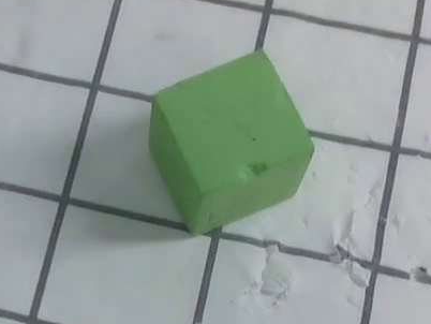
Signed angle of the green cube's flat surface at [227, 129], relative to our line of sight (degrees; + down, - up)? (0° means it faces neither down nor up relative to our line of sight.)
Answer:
-26
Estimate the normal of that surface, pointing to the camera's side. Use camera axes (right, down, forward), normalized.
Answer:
x=0.10, y=-0.41, z=-0.91
